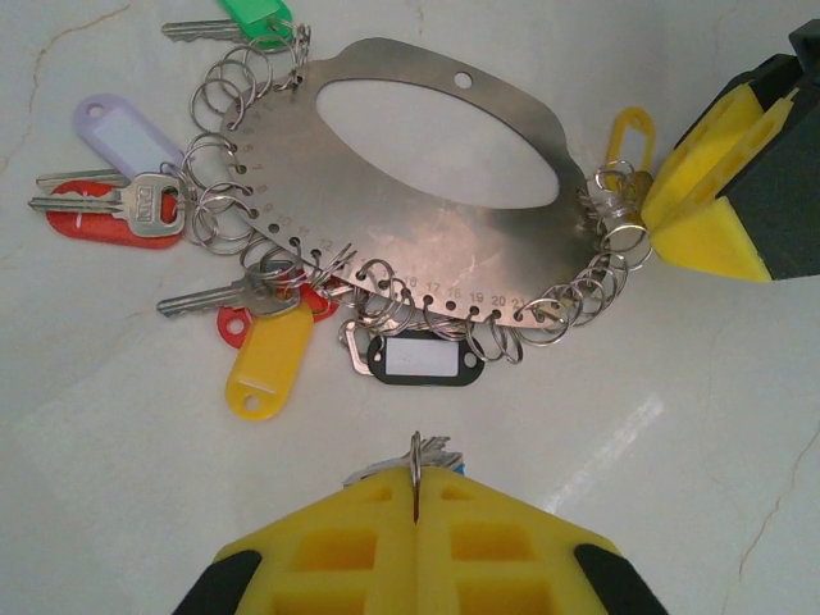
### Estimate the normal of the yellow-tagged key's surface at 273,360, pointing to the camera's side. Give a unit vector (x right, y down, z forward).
x=0.25, y=-0.17, z=-0.95

